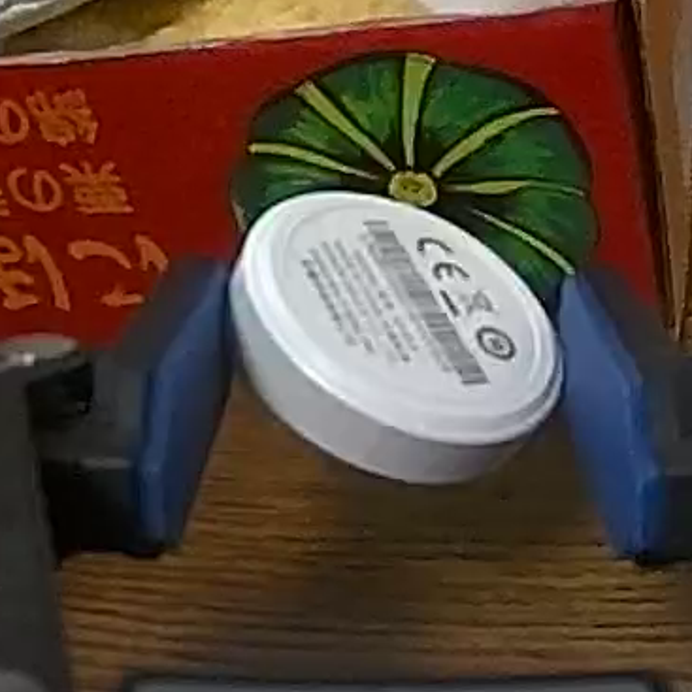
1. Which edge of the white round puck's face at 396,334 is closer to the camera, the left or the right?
The left edge.
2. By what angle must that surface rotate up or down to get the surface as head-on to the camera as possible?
Turn it down by 50 degrees.
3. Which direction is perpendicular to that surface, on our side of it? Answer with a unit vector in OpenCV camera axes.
[0.27, -0.72, -0.64]
